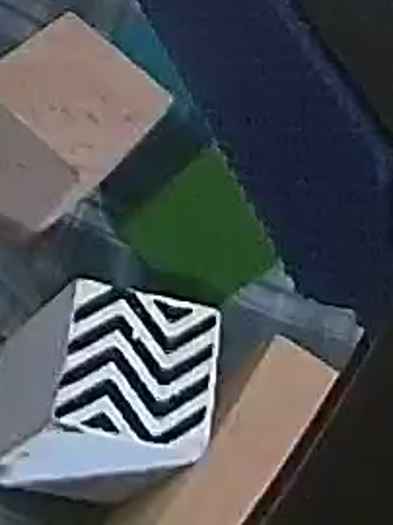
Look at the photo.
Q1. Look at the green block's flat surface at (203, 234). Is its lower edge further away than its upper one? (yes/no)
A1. yes

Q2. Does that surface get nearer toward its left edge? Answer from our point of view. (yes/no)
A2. no

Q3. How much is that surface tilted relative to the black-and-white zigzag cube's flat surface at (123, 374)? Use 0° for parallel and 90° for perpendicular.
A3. 86°

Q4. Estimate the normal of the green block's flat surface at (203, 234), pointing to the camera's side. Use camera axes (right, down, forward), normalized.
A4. [-0.41, 0.60, -0.69]

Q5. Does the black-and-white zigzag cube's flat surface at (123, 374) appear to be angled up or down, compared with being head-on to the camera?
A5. up

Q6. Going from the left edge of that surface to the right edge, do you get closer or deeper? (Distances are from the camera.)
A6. deeper

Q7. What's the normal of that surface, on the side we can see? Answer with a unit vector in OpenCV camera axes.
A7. [0.53, -0.39, -0.75]

